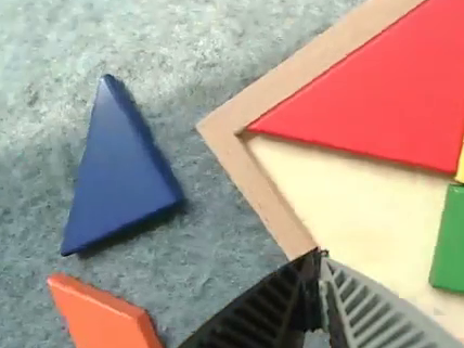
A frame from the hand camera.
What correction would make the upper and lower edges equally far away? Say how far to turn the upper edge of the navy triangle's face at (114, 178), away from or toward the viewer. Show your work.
Normal (right, down, forward): x=-0.26, y=0.11, z=-0.96
Result: Turn it away from the viewer by 8°
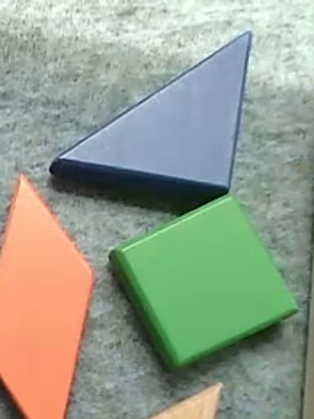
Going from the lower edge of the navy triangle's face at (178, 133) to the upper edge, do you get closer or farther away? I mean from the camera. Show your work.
Normal (right, down, forward): x=0.25, y=-0.35, z=-0.90
Result: Farther away
